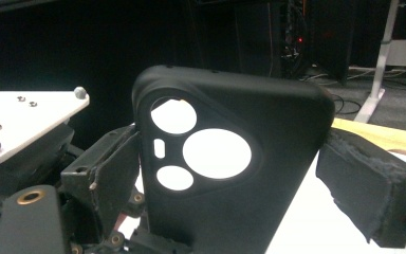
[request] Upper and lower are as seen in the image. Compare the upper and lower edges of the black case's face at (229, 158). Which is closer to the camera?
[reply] upper
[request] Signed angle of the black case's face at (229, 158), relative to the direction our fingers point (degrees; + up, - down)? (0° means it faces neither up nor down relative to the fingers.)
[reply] -11
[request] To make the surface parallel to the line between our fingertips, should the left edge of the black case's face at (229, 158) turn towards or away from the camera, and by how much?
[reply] turn it 6° towards the camera
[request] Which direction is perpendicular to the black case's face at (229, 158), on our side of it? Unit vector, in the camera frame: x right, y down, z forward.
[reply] [-0.11, 0.48, -0.87]
